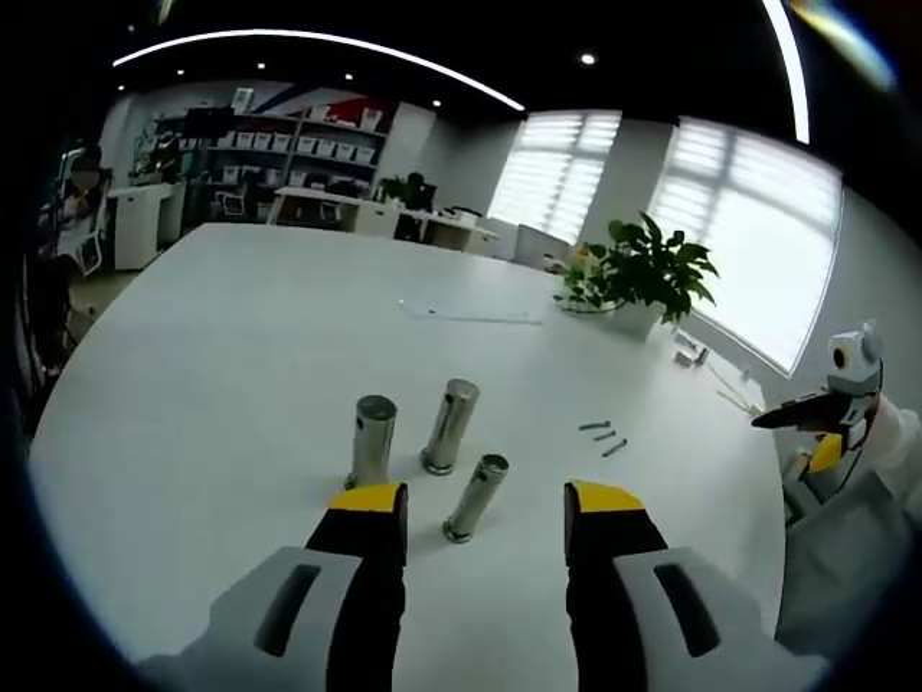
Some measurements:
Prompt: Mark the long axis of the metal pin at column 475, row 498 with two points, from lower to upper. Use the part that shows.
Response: column 450, row 541 and column 499, row 455

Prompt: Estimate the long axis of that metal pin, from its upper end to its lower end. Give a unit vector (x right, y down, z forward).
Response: [-0.29, 0.86, 0.41]

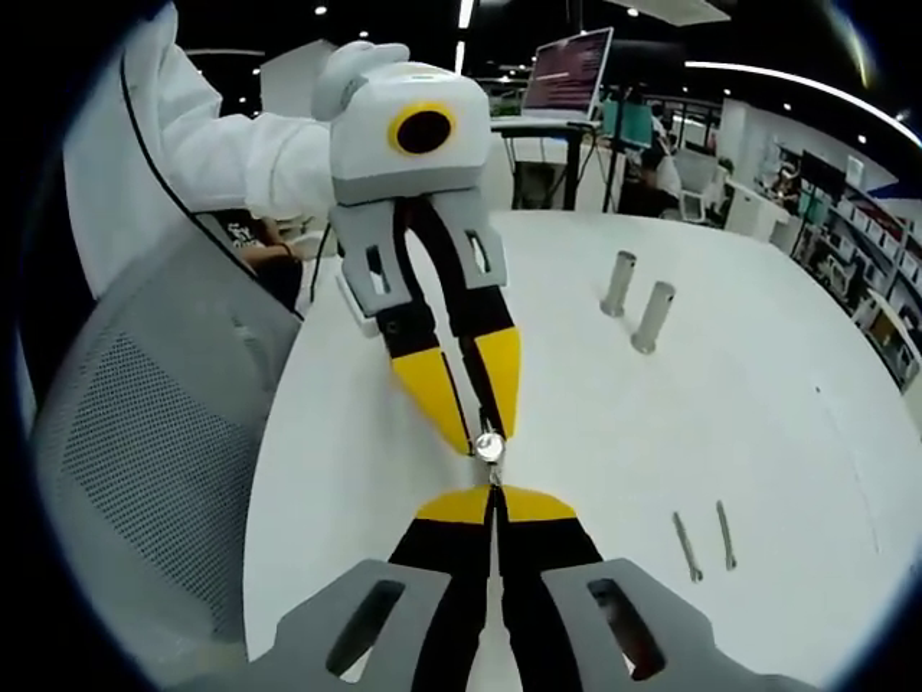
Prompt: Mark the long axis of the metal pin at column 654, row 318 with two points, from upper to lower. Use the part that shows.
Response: column 667, row 284 and column 639, row 351

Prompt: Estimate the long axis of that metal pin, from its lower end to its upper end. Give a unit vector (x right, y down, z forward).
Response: [-0.02, -0.74, -0.68]

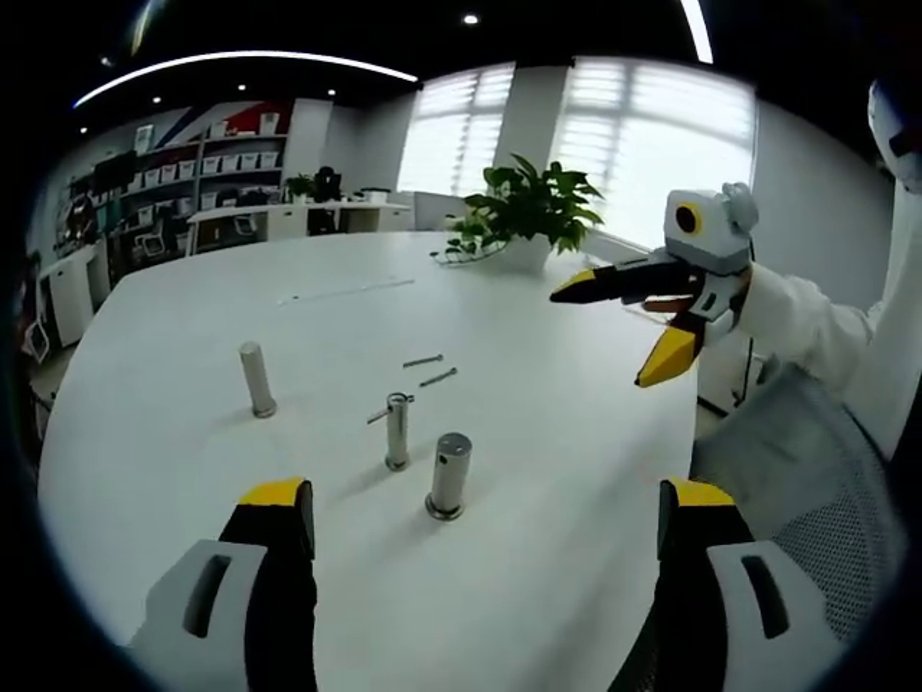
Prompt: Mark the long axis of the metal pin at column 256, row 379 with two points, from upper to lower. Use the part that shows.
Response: column 248, row 342 and column 267, row 417

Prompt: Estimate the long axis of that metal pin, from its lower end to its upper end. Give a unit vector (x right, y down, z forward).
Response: [0.14, -0.87, -0.47]

